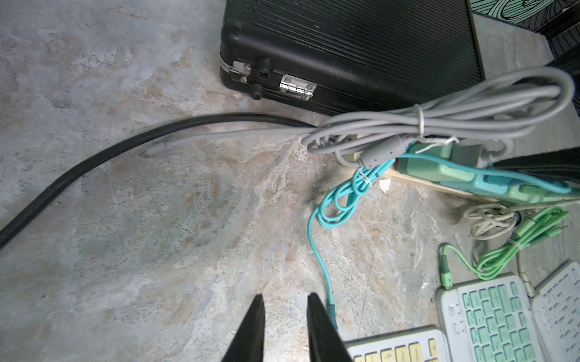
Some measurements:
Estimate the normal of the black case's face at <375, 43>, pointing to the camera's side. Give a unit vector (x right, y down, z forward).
(0.31, -0.23, -0.92)
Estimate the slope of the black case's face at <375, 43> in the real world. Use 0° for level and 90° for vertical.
1°
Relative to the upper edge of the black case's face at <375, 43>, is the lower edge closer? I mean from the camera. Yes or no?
Yes
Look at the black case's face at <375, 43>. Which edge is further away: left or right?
Right
